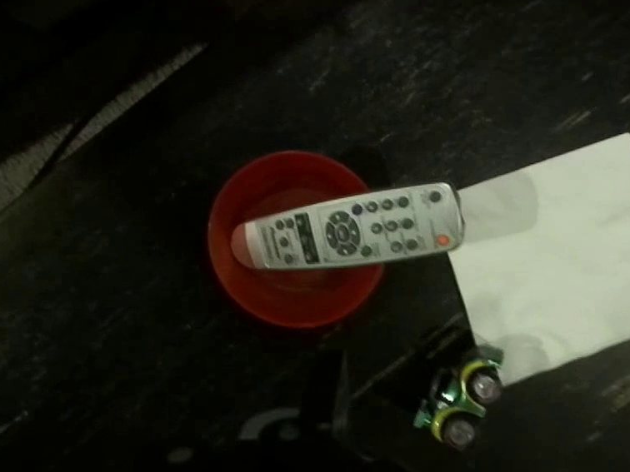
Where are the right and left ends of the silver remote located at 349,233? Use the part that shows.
463,214 and 232,252
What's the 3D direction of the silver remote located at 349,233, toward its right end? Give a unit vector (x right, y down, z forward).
x=0.90, y=-0.16, z=-0.41
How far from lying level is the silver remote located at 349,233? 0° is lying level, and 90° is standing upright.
23°
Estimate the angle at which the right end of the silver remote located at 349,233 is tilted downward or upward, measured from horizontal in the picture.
9° up
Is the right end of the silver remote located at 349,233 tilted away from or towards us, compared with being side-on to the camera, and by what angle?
22° towards
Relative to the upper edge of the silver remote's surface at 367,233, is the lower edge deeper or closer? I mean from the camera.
deeper
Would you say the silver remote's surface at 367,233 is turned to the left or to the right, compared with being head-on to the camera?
left
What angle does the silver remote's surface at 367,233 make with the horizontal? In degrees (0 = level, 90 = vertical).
22°
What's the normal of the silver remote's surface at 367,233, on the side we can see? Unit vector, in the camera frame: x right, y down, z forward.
x=-0.35, y=0.23, z=-0.91
